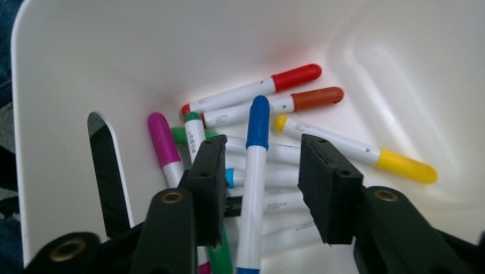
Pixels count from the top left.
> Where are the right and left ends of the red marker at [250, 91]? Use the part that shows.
[321, 70] and [182, 111]
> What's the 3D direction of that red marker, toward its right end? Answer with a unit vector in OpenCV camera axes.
[0.96, -0.29, -0.01]
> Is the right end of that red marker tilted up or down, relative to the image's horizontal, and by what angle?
17 deg up
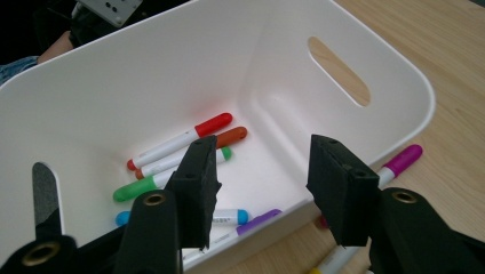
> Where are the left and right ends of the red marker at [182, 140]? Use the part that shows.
[128, 167] and [231, 116]
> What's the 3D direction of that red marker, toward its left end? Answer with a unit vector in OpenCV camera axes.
[-0.89, 0.45, -0.12]
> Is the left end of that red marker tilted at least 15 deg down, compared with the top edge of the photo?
yes
